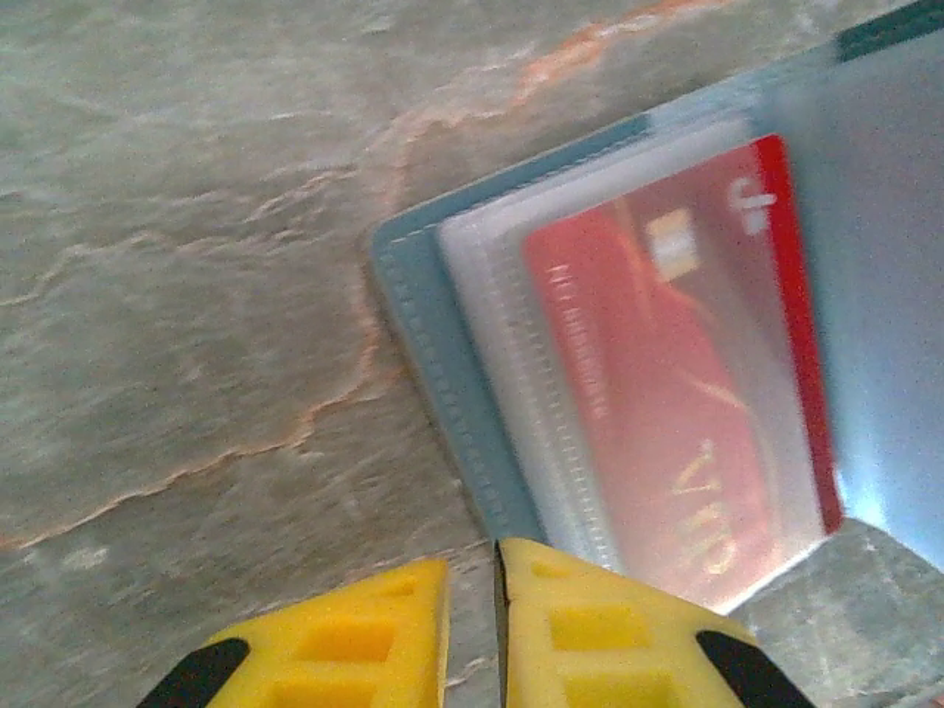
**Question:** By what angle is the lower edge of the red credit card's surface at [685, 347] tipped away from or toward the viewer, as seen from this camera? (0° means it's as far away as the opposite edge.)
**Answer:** Away by 10°

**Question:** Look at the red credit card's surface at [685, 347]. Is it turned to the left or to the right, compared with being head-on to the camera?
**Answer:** Right

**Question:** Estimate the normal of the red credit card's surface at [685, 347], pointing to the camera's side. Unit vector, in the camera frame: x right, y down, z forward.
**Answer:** (0.25, 0.15, -0.96)

